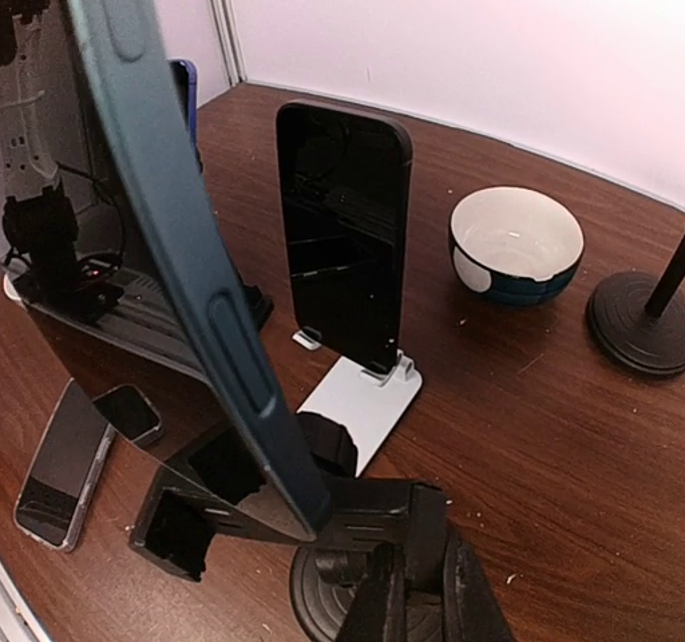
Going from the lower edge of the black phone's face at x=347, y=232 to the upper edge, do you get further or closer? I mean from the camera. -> Closer
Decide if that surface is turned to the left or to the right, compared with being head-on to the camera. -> To the left
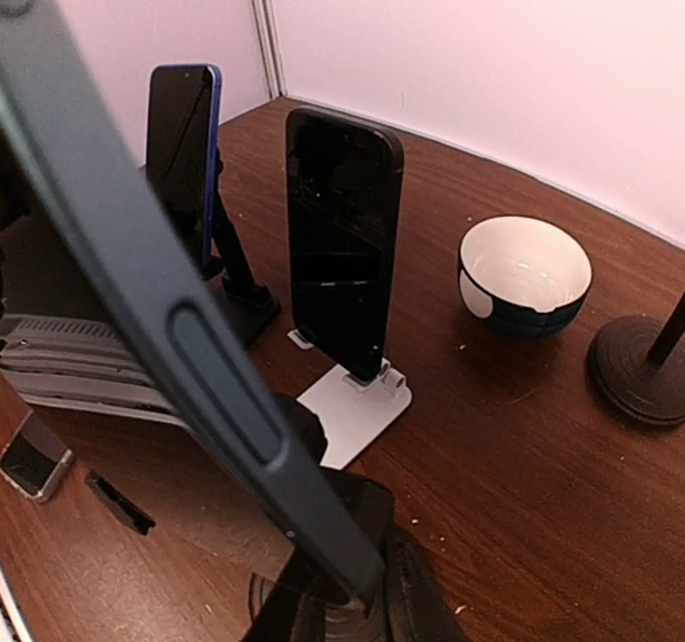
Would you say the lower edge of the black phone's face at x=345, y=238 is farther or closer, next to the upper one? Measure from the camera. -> Farther
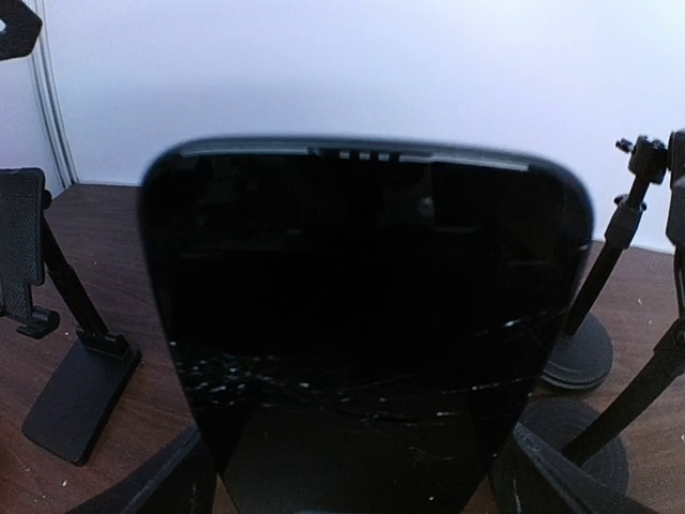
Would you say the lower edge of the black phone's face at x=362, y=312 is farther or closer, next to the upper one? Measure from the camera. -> Farther
